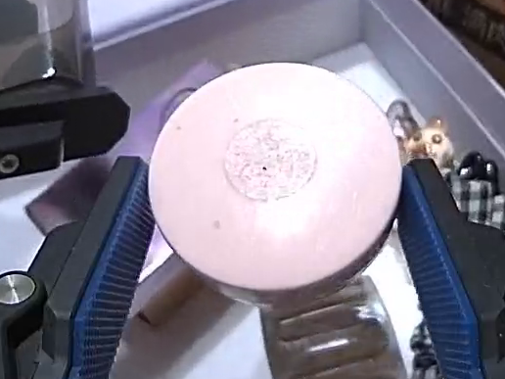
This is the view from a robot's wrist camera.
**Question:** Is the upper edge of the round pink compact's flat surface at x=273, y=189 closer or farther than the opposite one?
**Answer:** Farther

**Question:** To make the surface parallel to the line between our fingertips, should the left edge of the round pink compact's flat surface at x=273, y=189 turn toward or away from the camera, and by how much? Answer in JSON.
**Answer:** {"turn": "toward", "degrees": 5}

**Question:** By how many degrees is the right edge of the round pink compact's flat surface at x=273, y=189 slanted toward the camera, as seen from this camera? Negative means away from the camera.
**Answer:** 6

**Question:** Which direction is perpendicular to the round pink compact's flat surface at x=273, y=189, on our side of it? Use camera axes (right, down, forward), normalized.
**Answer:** [-0.13, -0.31, -0.94]

